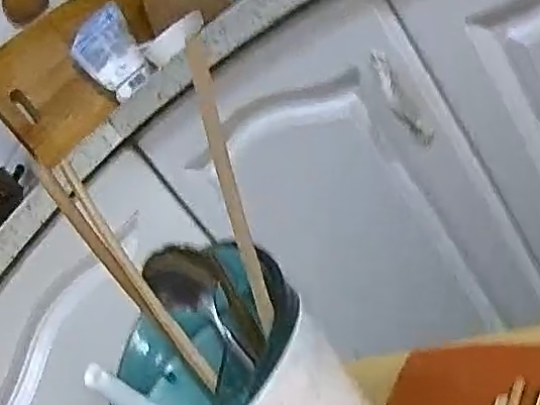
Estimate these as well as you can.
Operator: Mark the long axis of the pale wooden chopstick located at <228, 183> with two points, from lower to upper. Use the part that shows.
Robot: <273, 331> and <193, 34>
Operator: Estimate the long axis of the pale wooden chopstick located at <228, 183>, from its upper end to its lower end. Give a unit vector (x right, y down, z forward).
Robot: (0.26, 0.90, 0.36)
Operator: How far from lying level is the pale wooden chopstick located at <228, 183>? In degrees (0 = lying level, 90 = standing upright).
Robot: 67°
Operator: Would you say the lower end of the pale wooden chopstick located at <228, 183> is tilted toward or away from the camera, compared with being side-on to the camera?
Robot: away
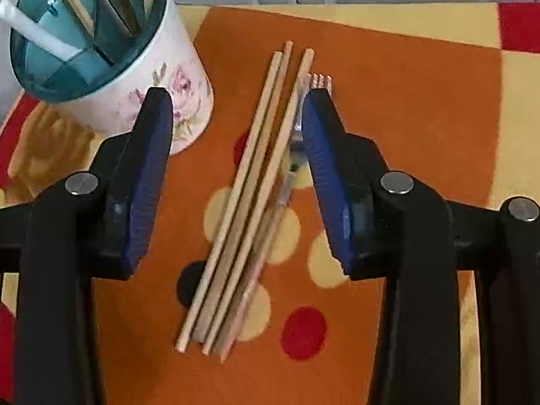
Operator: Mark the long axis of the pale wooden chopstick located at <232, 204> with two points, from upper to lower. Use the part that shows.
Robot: <279, 51> and <179, 351>
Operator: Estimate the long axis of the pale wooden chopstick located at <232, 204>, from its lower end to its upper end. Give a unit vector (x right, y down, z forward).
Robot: (0.26, -0.94, 0.20)
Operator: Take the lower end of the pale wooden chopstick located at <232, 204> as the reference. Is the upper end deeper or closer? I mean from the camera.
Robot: deeper
